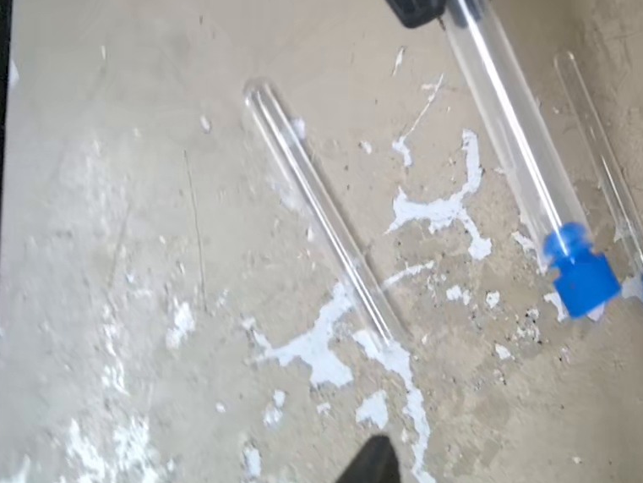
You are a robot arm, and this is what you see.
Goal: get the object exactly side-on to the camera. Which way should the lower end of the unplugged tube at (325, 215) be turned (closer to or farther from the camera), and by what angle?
Turn it farther from the camera by 13°
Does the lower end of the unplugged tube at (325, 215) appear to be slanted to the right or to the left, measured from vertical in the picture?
Right
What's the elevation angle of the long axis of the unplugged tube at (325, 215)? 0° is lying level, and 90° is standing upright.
0°
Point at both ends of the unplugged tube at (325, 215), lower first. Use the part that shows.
(396, 341) and (252, 84)
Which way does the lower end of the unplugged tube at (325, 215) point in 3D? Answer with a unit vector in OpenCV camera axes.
[0.50, 0.85, -0.18]
